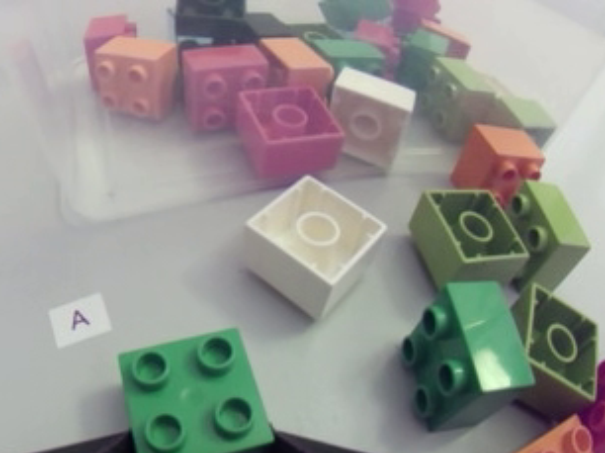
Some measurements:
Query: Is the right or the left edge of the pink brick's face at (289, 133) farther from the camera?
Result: Right.
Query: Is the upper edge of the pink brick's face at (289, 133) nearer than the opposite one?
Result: Yes.
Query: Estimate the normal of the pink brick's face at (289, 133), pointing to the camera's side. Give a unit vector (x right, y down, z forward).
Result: (0.33, 0.77, -0.54)
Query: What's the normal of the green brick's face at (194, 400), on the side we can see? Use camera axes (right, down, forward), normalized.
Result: (0.19, -0.64, -0.74)
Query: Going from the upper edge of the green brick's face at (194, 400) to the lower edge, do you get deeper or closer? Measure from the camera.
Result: Closer.
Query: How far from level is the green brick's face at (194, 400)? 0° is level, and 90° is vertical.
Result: 3 degrees.
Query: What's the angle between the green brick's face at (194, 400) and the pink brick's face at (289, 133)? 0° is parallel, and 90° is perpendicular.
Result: 88 degrees.
